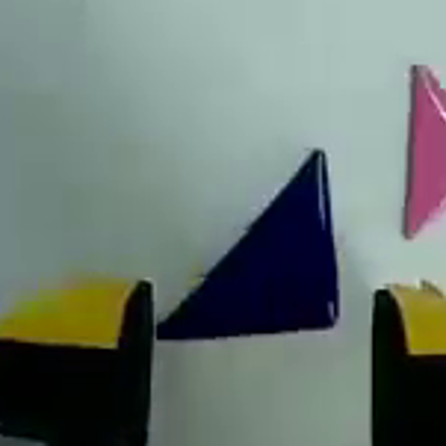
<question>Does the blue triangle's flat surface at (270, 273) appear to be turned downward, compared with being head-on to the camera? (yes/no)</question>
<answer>yes</answer>
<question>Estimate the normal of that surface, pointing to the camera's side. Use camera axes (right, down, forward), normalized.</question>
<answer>[-0.08, 0.21, -0.98]</answer>
